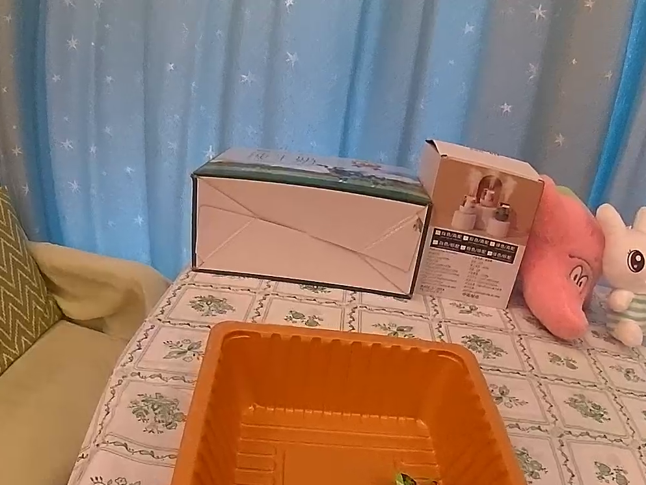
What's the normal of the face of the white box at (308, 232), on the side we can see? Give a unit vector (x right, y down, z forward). [-0.05, 0.32, -0.95]
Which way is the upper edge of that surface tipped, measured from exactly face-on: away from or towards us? towards
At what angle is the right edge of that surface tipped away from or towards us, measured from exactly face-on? towards by 5°
